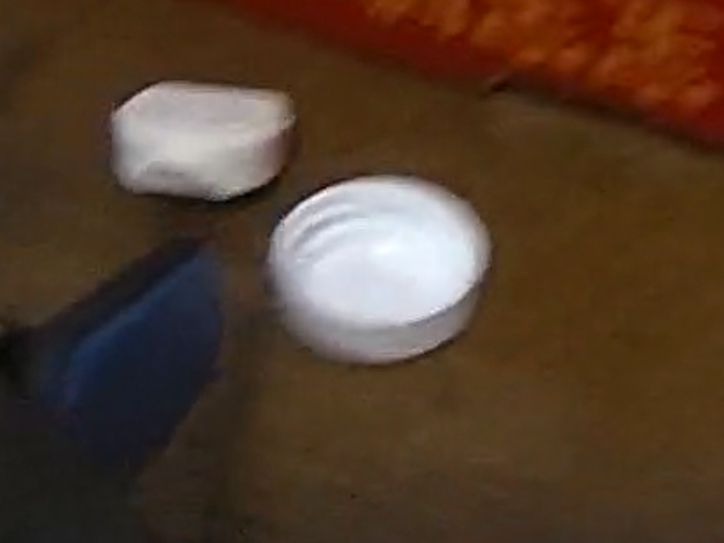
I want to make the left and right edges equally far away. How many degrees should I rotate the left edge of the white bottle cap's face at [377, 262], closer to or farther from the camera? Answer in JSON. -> {"turn": "closer", "degrees": 3}
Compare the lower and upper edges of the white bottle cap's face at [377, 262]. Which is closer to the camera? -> the lower edge
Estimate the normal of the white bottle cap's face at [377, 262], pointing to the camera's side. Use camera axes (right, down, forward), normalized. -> (-0.04, -0.63, -0.78)
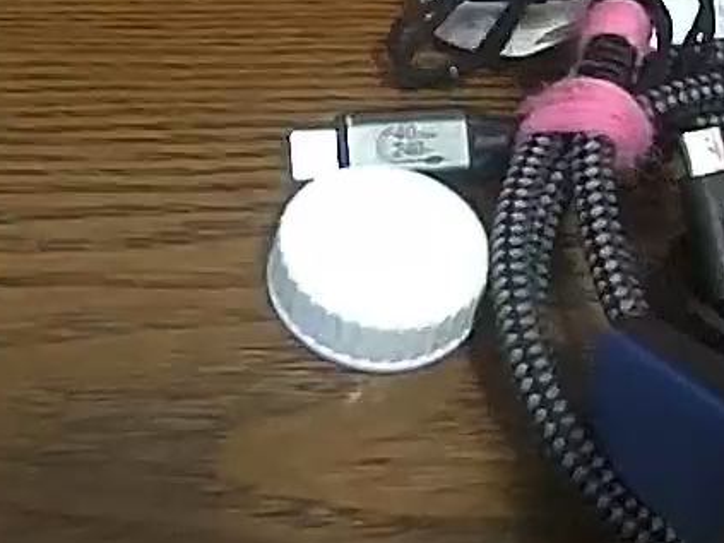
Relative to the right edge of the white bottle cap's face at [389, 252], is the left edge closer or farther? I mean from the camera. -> closer
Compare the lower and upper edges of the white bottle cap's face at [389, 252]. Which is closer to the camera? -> the lower edge
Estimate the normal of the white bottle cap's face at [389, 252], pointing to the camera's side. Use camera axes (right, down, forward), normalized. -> (0.12, -0.56, -0.82)
